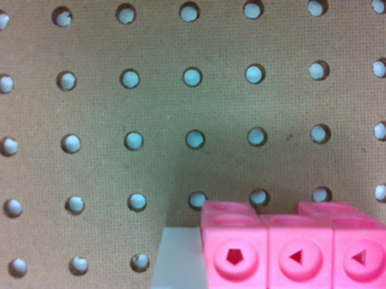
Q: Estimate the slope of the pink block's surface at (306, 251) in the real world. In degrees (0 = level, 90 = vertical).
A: 5°
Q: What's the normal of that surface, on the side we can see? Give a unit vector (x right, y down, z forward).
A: (-0.03, -0.03, -1.00)
